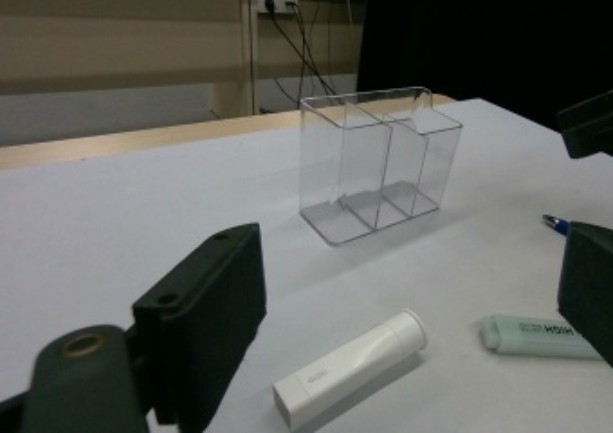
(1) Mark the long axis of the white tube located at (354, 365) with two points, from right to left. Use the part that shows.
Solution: (422, 323) and (279, 410)
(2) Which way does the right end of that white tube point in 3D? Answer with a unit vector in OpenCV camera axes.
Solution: [0.87, -0.30, 0.38]
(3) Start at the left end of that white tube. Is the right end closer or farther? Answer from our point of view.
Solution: Farther
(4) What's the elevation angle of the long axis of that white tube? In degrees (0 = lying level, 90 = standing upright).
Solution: 3 deg
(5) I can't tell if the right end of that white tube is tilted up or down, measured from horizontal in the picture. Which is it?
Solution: Up
